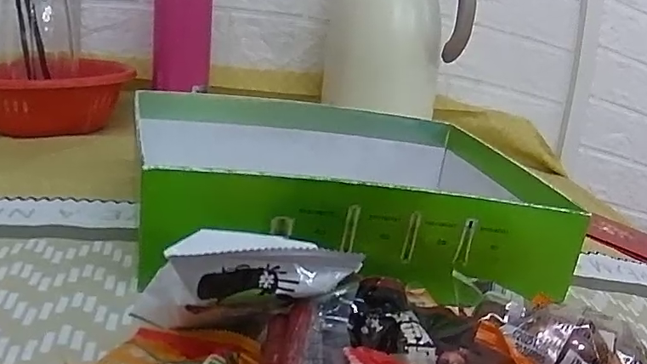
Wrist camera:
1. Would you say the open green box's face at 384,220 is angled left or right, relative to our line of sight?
Right
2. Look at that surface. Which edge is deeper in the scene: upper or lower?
The lower edge
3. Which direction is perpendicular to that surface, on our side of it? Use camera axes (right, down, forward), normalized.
(0.25, 0.33, -0.91)
